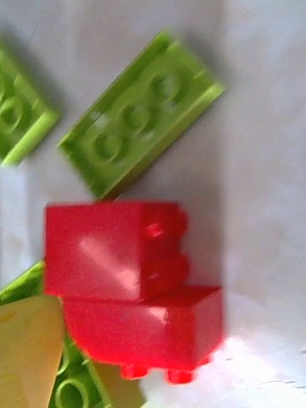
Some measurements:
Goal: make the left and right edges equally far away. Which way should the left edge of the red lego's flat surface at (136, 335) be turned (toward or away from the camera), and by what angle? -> turn it toward the camera by 30°
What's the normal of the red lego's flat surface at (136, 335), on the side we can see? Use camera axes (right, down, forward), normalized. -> x=-0.46, y=0.00, z=-0.89
